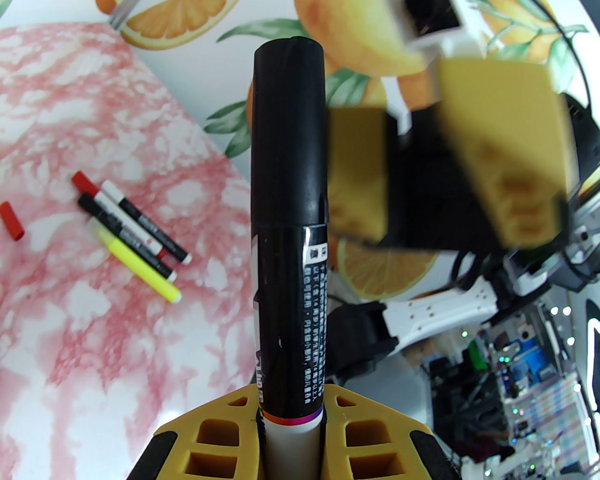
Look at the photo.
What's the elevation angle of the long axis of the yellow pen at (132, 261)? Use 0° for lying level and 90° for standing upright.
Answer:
1°
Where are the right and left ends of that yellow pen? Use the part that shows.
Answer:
(179, 301) and (88, 220)
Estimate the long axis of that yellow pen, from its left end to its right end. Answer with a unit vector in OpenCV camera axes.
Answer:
[0.67, 0.65, 0.37]
